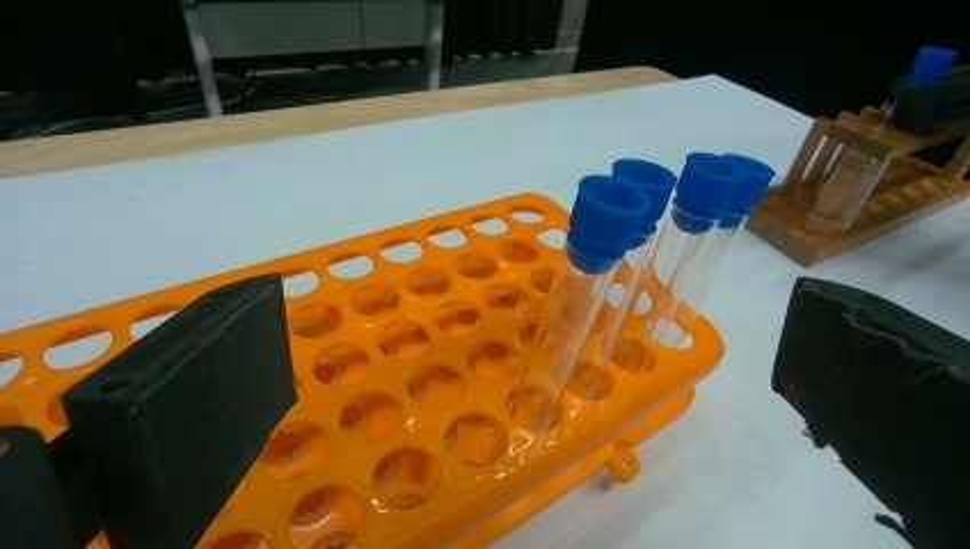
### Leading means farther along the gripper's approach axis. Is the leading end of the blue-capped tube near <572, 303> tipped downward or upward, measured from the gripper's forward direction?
down

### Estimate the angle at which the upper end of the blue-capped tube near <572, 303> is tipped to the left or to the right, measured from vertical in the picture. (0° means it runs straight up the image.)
right by 20 degrees

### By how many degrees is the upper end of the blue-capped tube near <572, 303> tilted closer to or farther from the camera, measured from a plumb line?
farther by 2 degrees

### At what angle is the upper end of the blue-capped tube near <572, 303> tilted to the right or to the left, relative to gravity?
right by 1 degree

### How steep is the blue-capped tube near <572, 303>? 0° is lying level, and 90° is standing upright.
88 degrees

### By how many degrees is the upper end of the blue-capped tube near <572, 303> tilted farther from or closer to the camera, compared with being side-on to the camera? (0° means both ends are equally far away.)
closer by 43 degrees

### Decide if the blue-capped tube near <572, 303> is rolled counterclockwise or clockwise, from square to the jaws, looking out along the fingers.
CW

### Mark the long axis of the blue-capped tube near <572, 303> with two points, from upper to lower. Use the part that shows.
<617, 178> and <528, 427>

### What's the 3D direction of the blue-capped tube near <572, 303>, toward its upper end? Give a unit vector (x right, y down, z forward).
x=0.15, y=-0.76, z=-0.63

